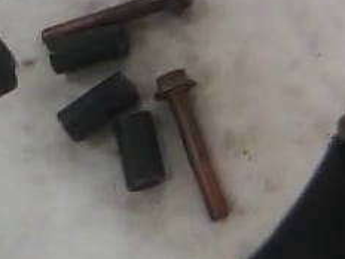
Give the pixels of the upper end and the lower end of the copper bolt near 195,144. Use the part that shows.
170,71 and 220,219

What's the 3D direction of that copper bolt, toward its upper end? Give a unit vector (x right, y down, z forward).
(-0.33, -0.93, 0.16)

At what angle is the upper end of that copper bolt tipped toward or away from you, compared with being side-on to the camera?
away by 7°

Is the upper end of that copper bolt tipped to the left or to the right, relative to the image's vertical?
left

